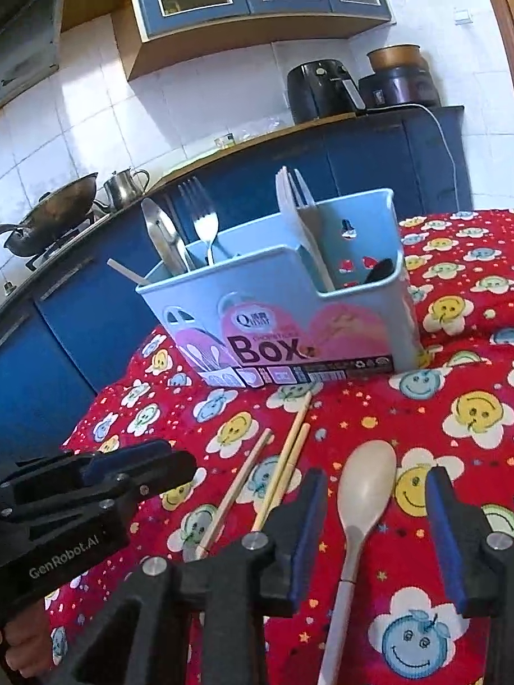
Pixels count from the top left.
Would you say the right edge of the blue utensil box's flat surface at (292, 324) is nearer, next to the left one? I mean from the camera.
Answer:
Yes
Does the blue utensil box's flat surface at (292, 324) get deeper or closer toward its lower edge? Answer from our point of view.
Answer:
Deeper
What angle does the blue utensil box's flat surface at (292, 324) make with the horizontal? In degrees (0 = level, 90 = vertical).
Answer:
84°
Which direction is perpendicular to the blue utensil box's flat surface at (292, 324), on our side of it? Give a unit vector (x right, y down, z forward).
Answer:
[-0.30, 0.68, -0.67]
